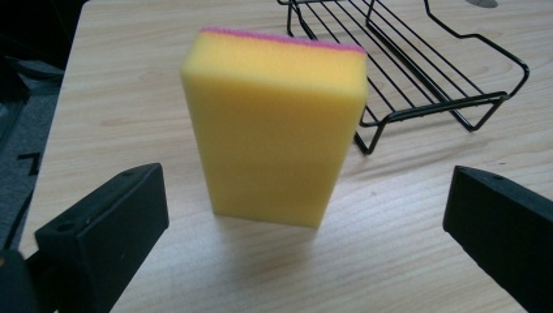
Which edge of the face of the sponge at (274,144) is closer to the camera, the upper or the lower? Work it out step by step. Normal (right, down, forward): (-0.13, 0.76, -0.64)
Result: upper
